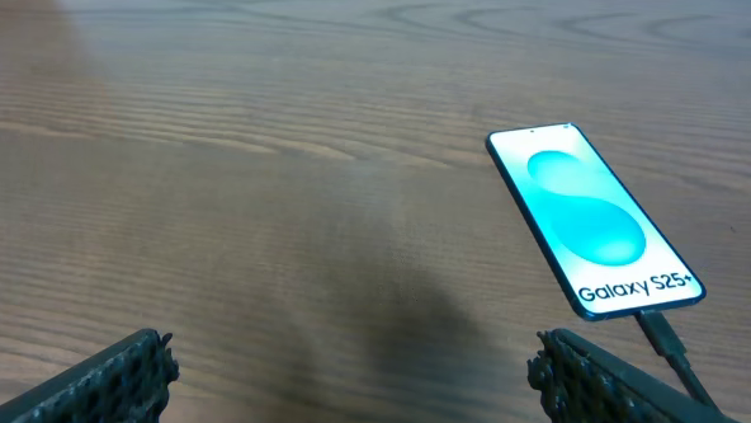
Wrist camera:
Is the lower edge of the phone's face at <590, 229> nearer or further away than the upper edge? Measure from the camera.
nearer
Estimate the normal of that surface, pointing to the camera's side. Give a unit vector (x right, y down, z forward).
[0.00, -0.64, -0.77]
